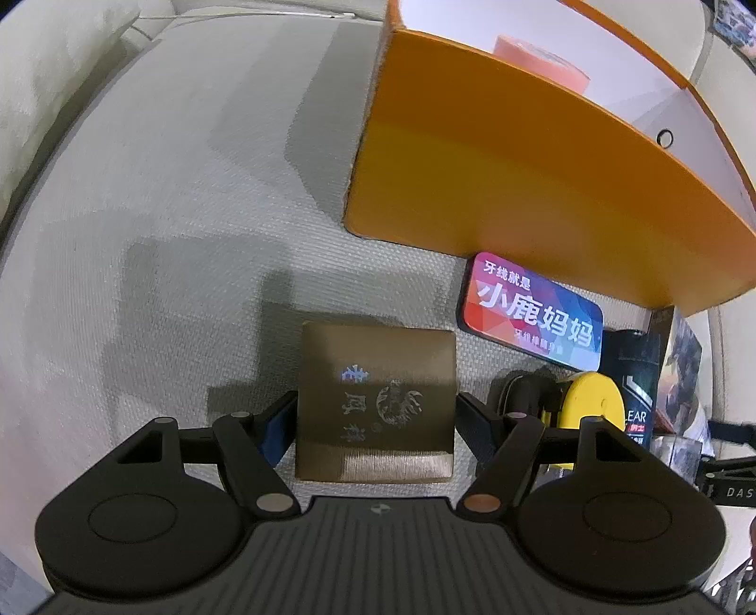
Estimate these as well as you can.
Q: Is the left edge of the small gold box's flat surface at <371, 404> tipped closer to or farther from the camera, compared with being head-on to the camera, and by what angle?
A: 3 degrees closer to the camera
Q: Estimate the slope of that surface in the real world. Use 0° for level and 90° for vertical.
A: 8 degrees
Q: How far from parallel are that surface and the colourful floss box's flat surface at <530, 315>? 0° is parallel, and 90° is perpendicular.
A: 6 degrees
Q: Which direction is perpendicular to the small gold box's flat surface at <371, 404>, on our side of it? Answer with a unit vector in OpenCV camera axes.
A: x=0.07, y=-0.23, z=-0.97
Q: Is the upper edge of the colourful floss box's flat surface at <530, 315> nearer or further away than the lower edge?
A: further away
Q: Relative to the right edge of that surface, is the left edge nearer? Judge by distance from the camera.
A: yes
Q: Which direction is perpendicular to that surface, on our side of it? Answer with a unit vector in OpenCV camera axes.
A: x=0.17, y=-0.27, z=-0.95
